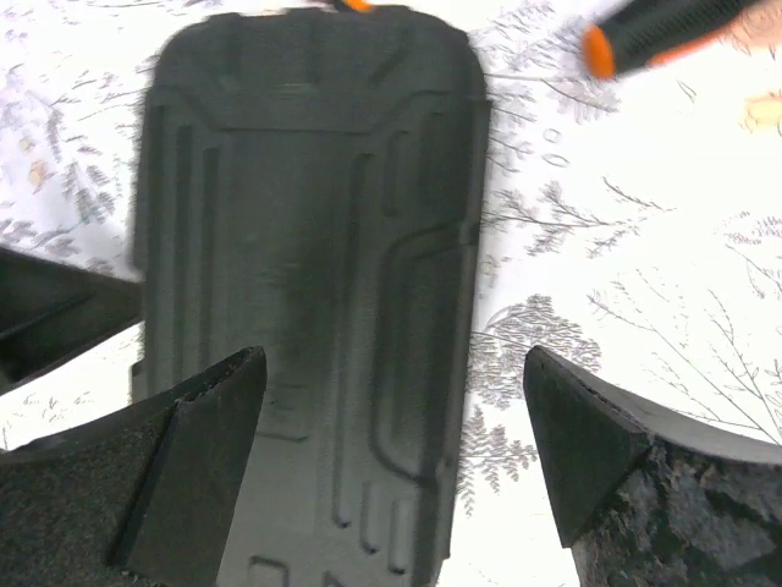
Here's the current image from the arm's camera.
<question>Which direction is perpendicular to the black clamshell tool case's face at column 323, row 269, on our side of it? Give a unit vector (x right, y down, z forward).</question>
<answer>(-0.19, 0.07, -0.98)</answer>
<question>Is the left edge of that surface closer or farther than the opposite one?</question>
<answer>Farther.</answer>
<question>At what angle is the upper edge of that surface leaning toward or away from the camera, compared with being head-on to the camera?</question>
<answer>1° toward the camera.</answer>
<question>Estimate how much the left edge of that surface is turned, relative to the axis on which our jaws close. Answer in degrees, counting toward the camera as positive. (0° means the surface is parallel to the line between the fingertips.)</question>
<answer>-10</answer>
